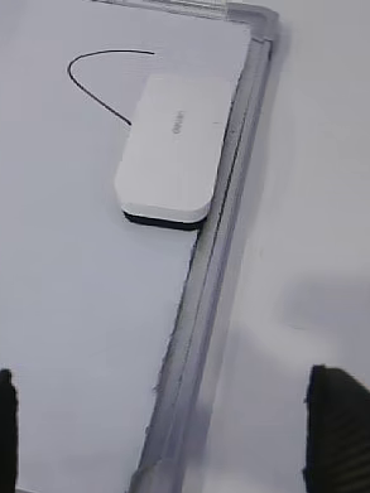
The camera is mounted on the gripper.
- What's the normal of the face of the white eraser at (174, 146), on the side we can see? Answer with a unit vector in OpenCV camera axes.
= [0.00, -0.64, -0.77]
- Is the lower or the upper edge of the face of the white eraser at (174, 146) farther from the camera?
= Upper
